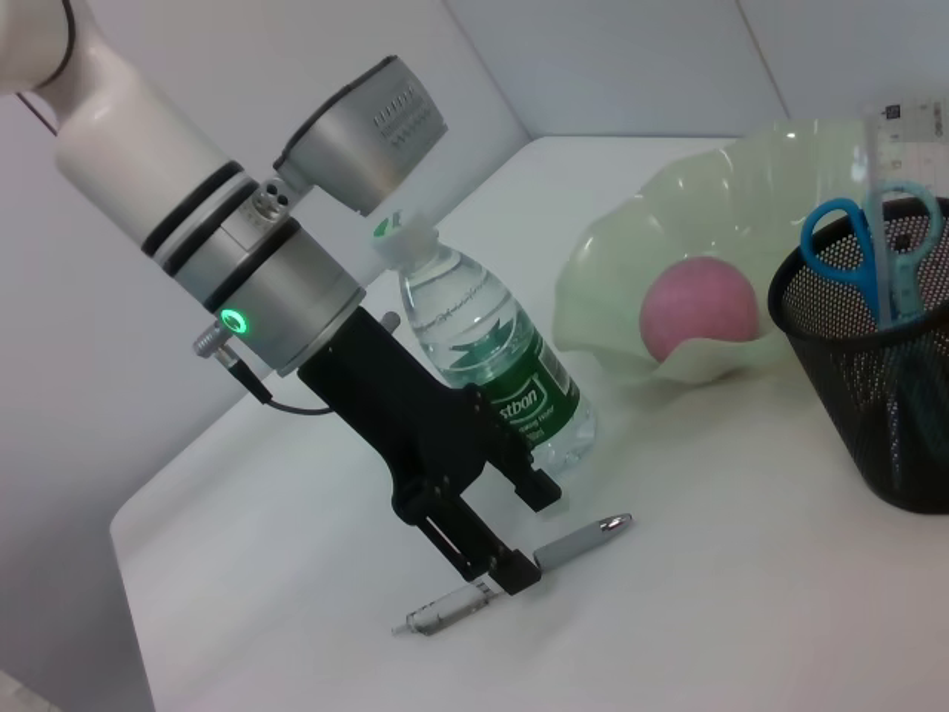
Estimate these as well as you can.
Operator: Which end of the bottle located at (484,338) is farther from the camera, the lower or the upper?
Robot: Lower
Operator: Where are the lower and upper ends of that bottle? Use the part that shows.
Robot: (584,456) and (383,220)
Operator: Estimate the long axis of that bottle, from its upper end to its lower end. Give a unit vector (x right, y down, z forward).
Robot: (0.63, 0.72, 0.29)
